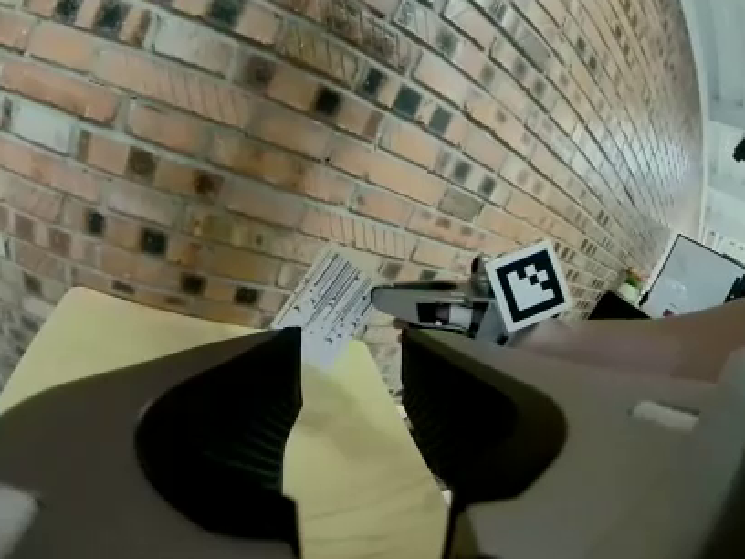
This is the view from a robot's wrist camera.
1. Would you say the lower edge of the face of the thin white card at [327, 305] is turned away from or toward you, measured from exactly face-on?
away
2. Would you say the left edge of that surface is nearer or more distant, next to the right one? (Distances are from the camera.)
more distant
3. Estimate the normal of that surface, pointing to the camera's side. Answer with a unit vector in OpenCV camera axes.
(-0.13, 0.17, -0.98)
